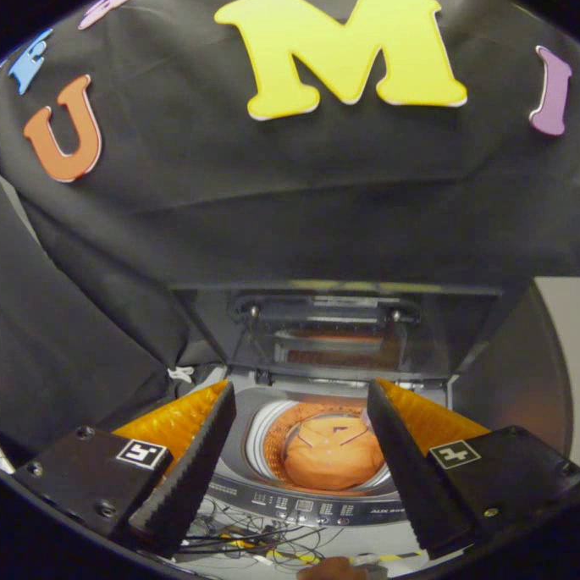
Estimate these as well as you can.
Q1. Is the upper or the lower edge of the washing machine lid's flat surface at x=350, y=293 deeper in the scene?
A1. the lower edge

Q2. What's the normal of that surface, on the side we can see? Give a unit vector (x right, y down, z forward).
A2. [-0.20, 0.68, -0.70]

